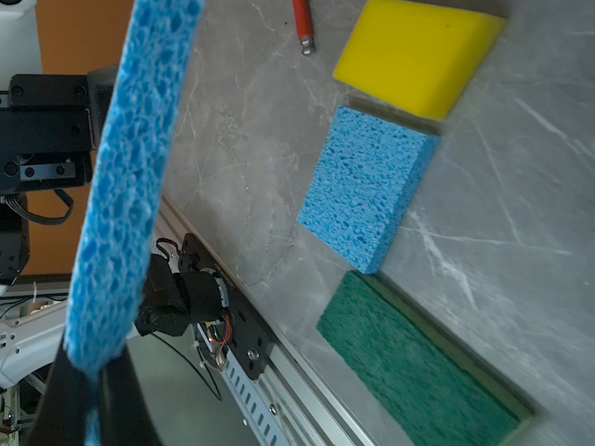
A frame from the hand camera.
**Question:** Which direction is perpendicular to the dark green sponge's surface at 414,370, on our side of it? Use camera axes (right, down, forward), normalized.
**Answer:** x=-0.68, y=0.03, z=-0.73

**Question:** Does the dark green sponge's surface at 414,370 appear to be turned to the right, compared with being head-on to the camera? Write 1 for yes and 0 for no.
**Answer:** 0

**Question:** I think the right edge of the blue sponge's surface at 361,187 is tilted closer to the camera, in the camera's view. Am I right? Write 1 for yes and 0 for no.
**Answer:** 1

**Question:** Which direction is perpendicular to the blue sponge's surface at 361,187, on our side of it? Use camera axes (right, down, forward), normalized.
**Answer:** x=-0.69, y=0.04, z=-0.72

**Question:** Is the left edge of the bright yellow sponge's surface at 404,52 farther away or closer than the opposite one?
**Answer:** Farther away.

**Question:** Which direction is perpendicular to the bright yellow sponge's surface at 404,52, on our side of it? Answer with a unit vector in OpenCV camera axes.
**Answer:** x=-0.70, y=0.04, z=-0.72

